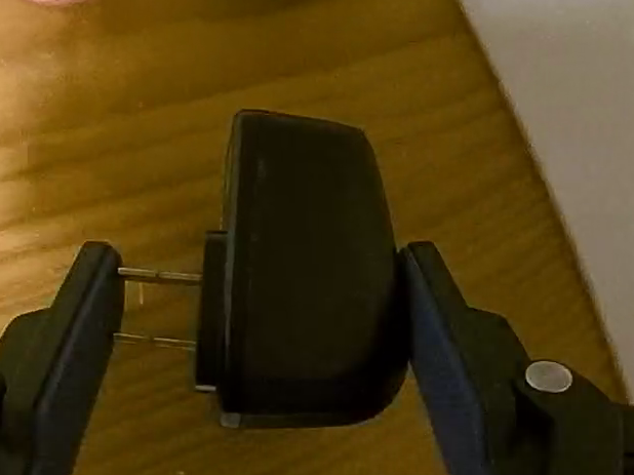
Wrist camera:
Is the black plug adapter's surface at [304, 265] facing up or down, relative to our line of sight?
Up

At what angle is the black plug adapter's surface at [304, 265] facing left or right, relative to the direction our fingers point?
13° right

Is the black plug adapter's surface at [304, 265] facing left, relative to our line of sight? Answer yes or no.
No

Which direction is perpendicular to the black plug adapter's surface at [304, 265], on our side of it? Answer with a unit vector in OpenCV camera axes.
[0.27, -0.28, -0.92]

